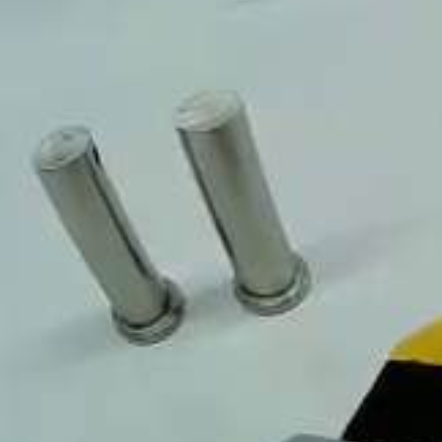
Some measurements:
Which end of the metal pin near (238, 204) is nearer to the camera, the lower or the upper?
Upper
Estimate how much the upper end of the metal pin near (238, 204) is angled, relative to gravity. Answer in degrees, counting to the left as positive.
-2
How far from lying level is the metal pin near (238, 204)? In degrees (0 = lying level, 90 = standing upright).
88°
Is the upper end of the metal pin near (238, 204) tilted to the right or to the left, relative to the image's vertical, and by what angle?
Left by 20°
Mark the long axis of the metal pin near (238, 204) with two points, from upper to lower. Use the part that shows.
(203, 93) and (282, 312)
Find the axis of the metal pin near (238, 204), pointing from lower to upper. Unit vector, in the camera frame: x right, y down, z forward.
x=-0.29, y=-0.75, z=-0.60
